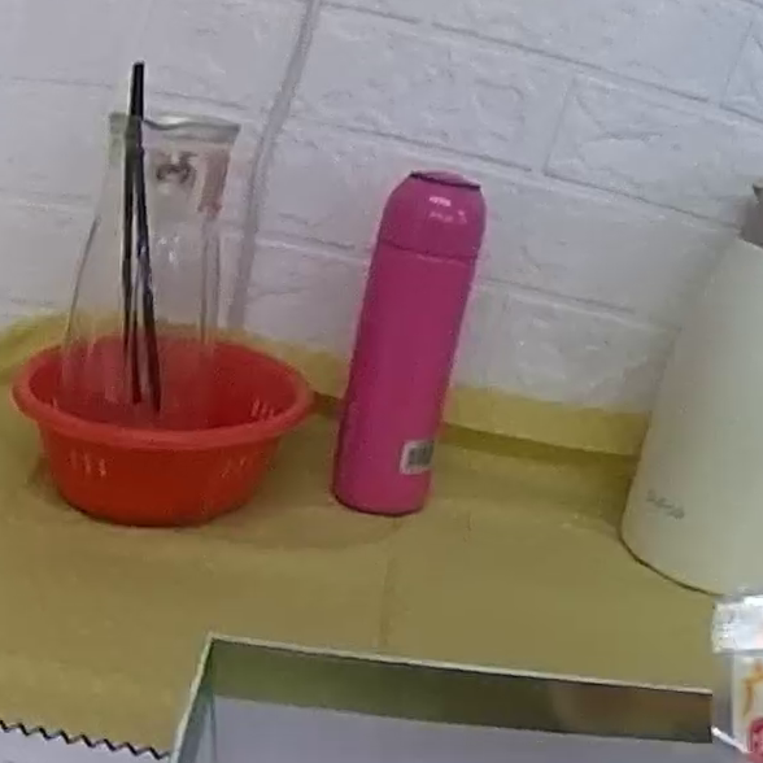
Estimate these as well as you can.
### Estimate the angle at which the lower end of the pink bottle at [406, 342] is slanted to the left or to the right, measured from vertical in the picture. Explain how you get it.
Ends: lower [375, 513]; upper [447, 174]
Result: 12 degrees left

